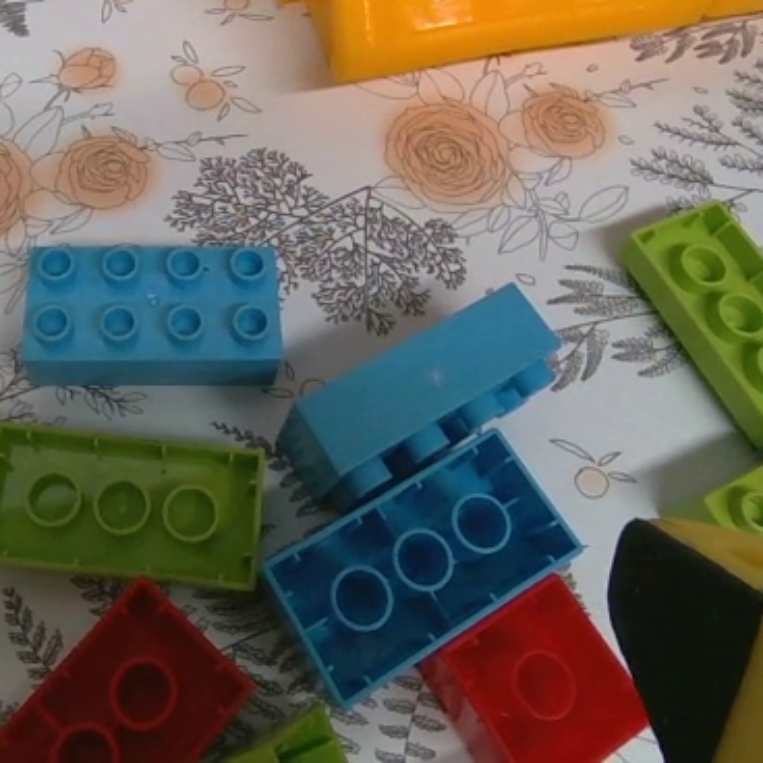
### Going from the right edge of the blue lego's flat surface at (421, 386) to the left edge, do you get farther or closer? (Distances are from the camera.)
Closer

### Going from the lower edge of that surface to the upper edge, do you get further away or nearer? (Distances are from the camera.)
Further away

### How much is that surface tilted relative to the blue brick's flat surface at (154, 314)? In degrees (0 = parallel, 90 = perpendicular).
2°

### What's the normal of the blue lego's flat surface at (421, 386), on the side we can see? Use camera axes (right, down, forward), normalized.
x=0.24, y=-0.33, z=-0.91

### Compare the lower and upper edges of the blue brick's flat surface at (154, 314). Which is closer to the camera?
The lower edge

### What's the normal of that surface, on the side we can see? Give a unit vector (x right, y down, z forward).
x=0.23, y=-0.30, z=-0.93

